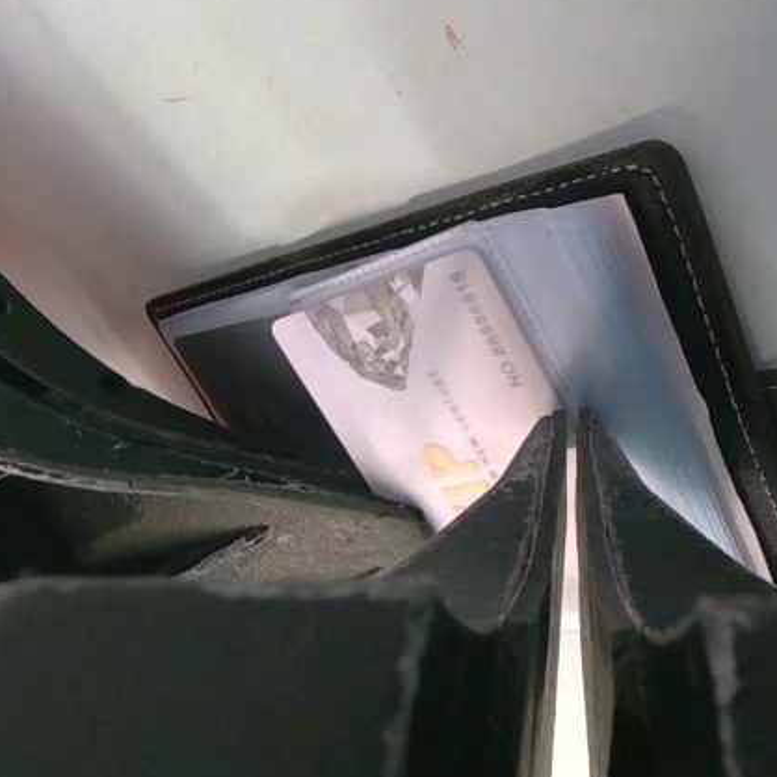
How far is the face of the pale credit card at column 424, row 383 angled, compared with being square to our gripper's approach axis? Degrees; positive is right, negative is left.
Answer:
-25
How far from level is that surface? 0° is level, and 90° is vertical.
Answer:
6 degrees
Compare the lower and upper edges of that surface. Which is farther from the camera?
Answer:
the lower edge
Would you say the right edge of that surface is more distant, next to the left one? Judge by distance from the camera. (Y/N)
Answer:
N
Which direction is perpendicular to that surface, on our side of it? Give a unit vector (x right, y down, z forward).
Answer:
(-0.57, 0.50, -0.66)
